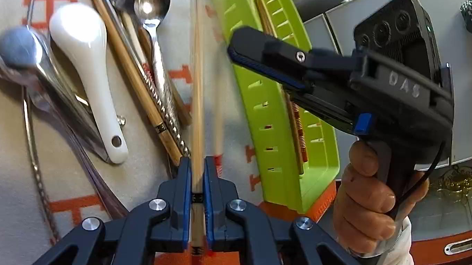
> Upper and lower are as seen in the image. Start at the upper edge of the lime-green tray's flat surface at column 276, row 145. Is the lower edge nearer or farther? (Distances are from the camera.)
Farther
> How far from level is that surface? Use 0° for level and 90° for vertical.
86°
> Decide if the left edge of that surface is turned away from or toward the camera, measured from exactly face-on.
Away
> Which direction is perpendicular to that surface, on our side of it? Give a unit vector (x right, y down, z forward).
[-0.73, 0.23, -0.65]
